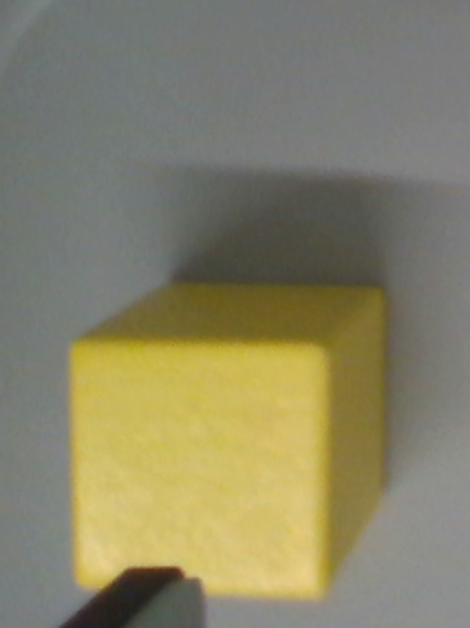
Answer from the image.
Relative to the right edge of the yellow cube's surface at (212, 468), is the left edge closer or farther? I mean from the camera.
farther

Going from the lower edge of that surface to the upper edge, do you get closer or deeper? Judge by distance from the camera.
closer

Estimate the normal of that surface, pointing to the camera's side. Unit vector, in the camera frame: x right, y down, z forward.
(-0.27, 0.24, -0.93)

